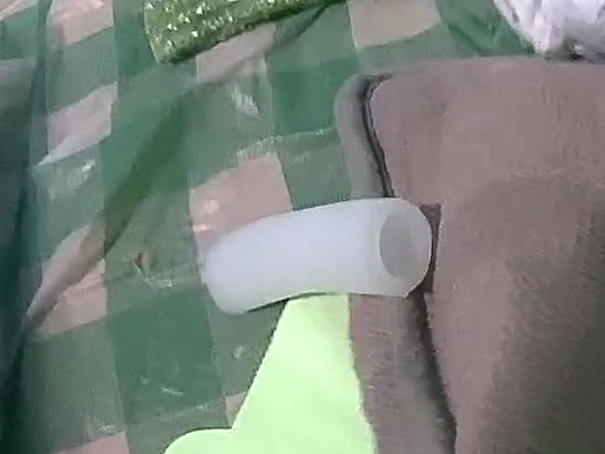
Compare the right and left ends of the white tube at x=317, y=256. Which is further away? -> The left end.
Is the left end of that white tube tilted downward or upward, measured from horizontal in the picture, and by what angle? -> Downward by 9 degrees.
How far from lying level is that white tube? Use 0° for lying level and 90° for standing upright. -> 25 degrees.
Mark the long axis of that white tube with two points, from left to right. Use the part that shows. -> x=202, y=275 and x=433, y=238
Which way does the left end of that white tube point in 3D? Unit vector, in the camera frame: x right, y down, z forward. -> x=-0.67, y=0.13, z=0.73
